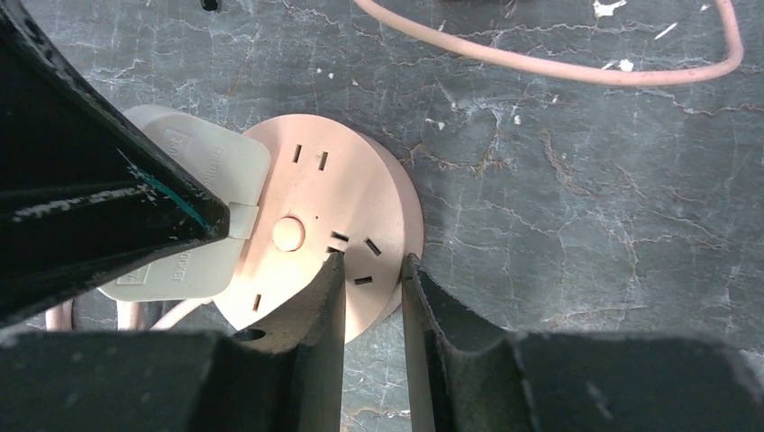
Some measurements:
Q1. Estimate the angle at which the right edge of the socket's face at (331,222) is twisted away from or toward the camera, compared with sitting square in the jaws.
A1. 18 degrees toward the camera.

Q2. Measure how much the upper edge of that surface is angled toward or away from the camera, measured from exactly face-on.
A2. 1 degree toward the camera.

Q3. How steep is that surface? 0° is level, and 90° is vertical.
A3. 2 degrees.

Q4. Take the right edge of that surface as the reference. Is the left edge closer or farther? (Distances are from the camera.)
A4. Farther.

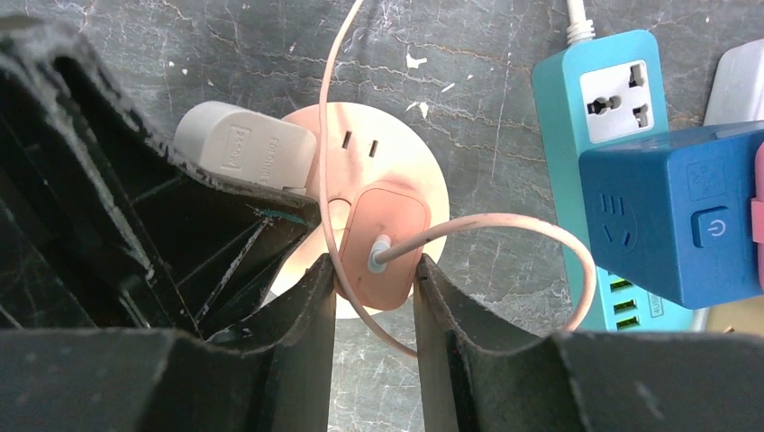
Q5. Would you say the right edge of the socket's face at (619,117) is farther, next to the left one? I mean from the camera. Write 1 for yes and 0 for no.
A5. 1

